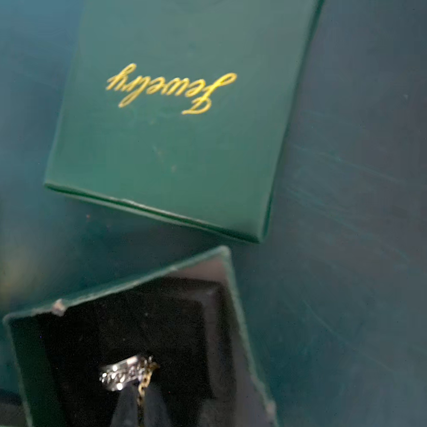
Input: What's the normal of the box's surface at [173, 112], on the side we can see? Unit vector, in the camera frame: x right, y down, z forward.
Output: [0.02, -0.15, -0.99]
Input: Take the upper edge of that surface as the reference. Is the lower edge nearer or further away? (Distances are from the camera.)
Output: nearer
